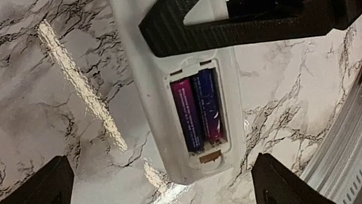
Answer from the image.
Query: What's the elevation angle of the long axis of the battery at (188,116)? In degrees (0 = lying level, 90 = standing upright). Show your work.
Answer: Ends: lower (198,152); upper (179,80)
Axis, upper to lower (right, down, forward): x=0.22, y=0.81, z=0.54
Up: x=0.32, y=-0.10, z=-0.94
Result: 31°
